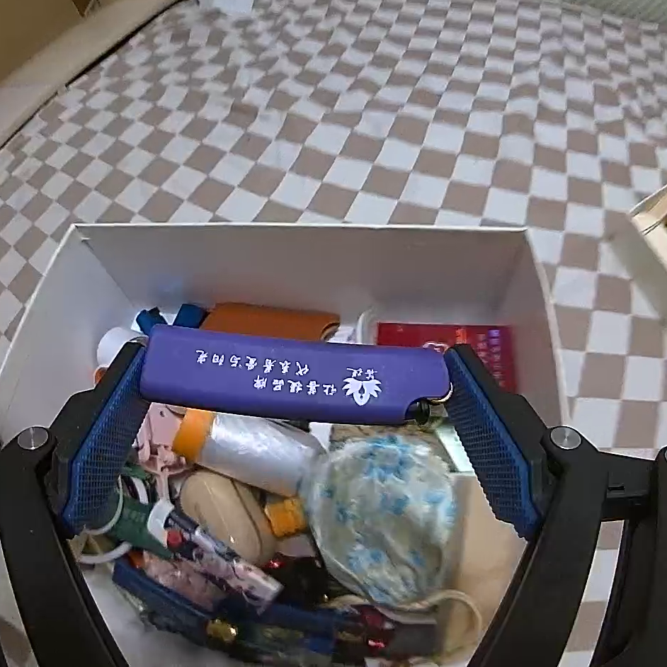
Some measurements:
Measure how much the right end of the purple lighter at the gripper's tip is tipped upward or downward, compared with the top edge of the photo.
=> Down by 5°
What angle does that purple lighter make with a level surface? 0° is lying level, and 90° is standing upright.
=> 11°
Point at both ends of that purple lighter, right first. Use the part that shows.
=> (450,388) and (140,360)
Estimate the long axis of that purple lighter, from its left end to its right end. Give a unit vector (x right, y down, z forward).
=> x=1.00, y=0.08, z=0.06
